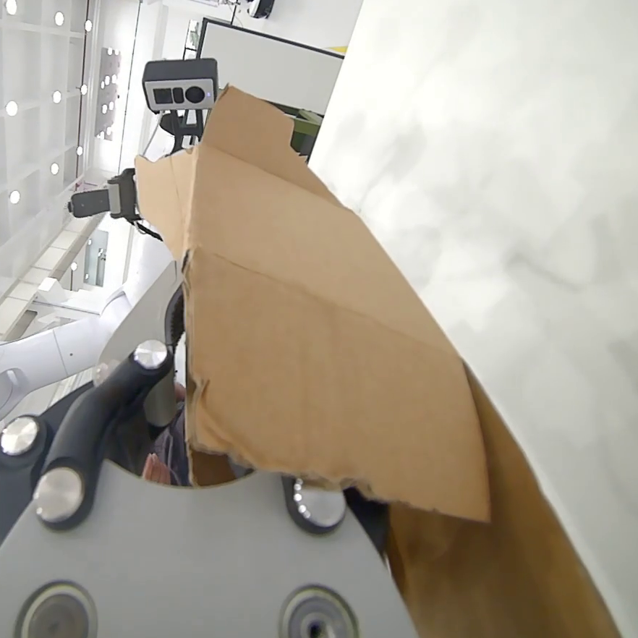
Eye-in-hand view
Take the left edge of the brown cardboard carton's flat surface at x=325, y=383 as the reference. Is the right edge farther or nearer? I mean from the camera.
Farther
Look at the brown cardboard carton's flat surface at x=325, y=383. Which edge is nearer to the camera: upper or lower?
The lower edge
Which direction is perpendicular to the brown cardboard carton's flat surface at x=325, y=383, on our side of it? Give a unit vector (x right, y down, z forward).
(0.55, -0.46, -0.69)
